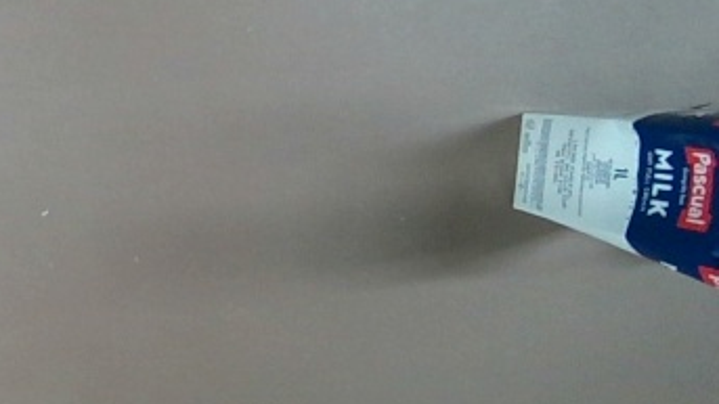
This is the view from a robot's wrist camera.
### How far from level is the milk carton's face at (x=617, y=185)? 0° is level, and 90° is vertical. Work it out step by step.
Normal (right, down, forward): (-0.90, -0.05, -0.43)
Up: (0.35, 0.17, -0.92)
Result: 86 degrees

